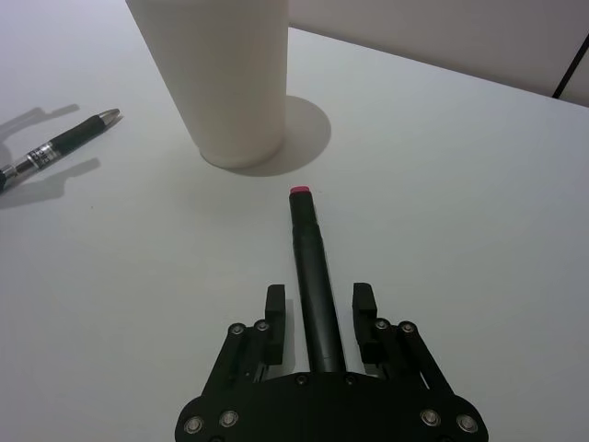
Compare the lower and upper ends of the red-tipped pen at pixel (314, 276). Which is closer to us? Lower
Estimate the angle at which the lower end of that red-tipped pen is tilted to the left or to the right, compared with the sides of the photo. 9° right
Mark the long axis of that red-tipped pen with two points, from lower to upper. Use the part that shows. (329, 373) and (300, 186)
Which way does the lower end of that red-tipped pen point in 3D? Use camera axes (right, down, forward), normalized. x=0.11, y=0.79, z=-0.60
